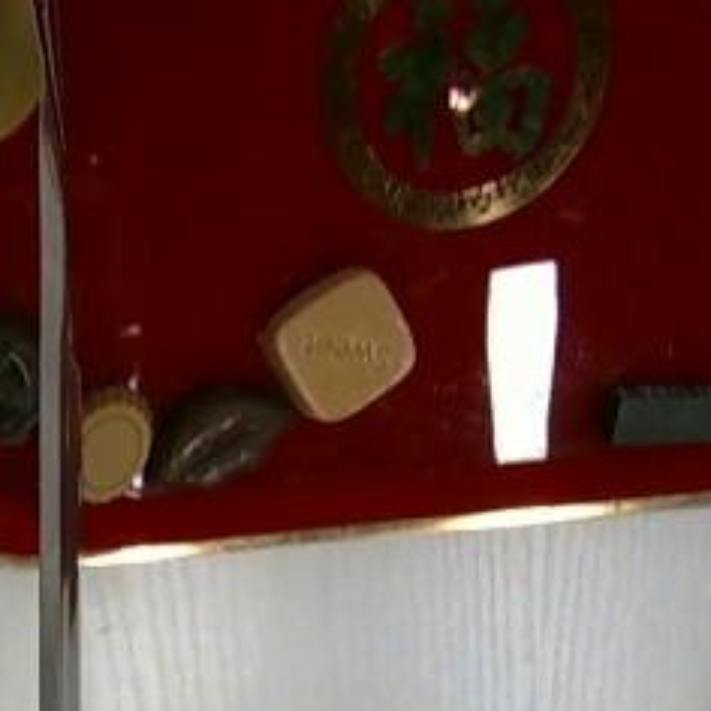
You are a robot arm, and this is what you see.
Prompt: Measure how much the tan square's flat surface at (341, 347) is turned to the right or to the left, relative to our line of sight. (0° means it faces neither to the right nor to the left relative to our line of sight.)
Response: 13 degrees right.

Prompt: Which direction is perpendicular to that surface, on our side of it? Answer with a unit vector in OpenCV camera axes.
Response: (0.23, 0.10, -0.97)

